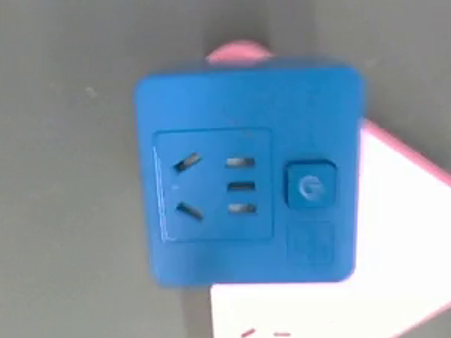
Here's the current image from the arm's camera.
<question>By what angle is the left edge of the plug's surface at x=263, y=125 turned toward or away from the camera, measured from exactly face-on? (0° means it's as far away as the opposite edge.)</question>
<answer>0°</answer>
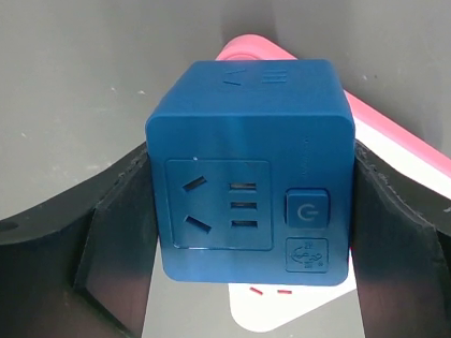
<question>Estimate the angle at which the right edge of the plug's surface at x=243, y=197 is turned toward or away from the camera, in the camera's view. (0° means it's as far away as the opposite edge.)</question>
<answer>Toward the camera by 6°</answer>
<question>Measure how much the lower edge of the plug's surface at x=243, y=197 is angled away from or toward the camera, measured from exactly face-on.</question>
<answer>Away from the camera by 31°</answer>
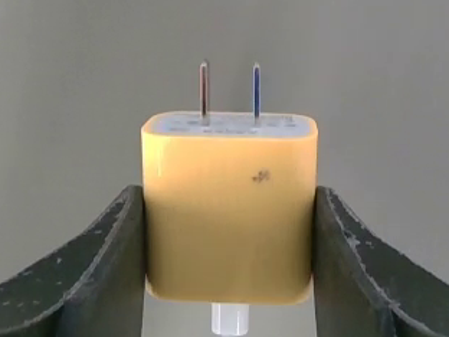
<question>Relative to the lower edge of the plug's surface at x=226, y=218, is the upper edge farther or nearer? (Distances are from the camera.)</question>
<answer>Nearer</answer>
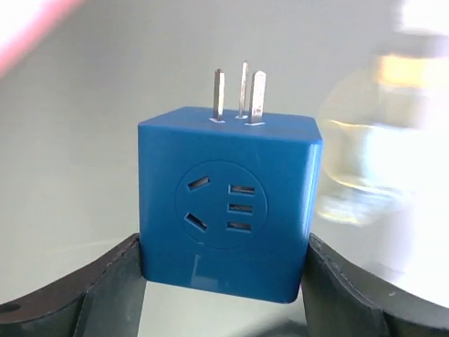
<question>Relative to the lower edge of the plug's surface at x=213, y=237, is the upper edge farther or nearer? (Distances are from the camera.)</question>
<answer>Nearer</answer>
